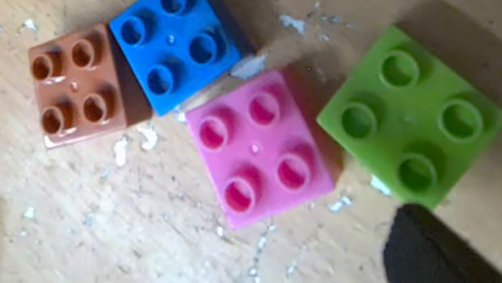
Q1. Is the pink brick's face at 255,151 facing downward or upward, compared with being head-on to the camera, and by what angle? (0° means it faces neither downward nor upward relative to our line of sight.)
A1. Downward by 10 degrees.

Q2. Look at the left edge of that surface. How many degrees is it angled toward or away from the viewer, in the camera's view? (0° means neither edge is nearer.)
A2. Away from the viewer by 13 degrees.

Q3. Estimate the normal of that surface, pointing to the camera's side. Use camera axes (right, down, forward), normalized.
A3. (-0.23, 0.15, -0.96)

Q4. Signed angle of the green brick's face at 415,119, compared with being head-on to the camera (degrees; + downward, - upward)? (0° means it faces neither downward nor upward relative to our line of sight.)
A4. 5

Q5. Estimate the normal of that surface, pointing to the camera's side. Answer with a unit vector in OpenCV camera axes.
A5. (-0.21, 0.13, -0.97)

